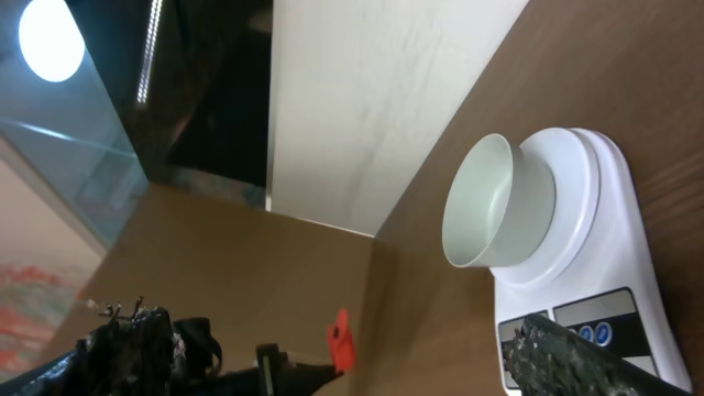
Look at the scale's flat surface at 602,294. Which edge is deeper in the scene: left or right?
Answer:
Left
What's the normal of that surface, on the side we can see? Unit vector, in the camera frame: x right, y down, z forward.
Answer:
(-0.97, -0.20, -0.16)
